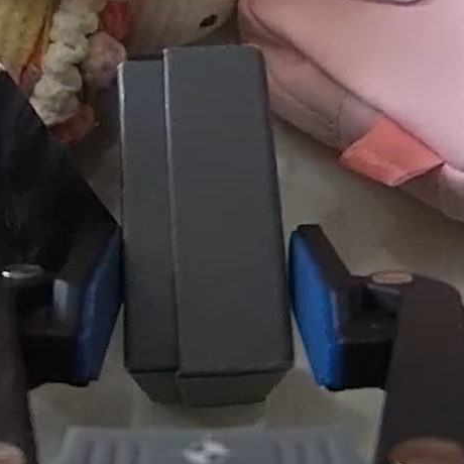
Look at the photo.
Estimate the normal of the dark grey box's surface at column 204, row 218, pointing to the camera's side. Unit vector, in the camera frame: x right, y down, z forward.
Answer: x=-0.07, y=-0.30, z=-0.95
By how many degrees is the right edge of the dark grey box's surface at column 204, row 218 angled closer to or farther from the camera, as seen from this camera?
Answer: 6° closer to the camera
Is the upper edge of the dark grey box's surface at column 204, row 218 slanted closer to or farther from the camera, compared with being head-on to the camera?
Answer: farther from the camera
